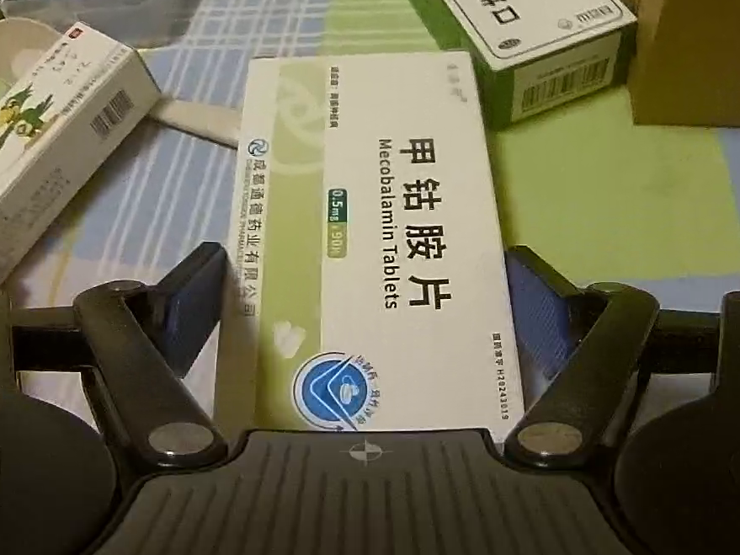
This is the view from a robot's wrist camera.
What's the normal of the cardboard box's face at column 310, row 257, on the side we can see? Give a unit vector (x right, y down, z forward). [-0.05, -0.40, -0.92]
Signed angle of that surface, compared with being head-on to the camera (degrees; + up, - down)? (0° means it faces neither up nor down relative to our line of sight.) 26
